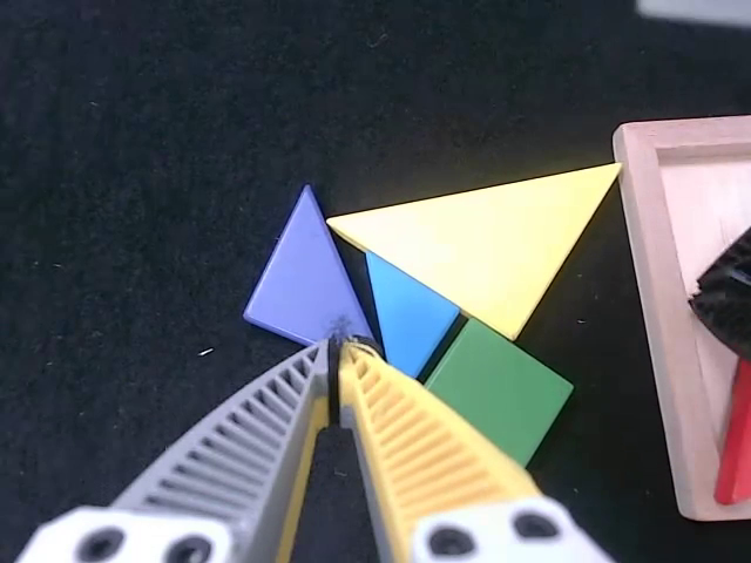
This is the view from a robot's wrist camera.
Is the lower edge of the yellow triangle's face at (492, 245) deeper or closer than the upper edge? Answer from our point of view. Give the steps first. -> Normal (right, down, forward): [-0.02, -0.24, -0.97]
Result: Closer.
